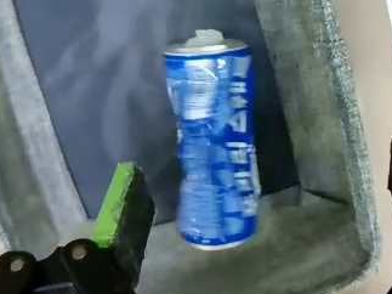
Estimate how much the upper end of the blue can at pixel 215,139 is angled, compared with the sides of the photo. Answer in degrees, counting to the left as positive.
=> 4
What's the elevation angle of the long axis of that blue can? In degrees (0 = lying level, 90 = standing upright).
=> 2 degrees
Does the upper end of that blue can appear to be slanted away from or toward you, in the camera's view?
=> toward
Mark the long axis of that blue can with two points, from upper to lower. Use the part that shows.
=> 209,31 and 223,248
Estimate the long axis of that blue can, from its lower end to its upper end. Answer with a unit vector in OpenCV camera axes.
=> (-0.06, -0.95, -0.30)
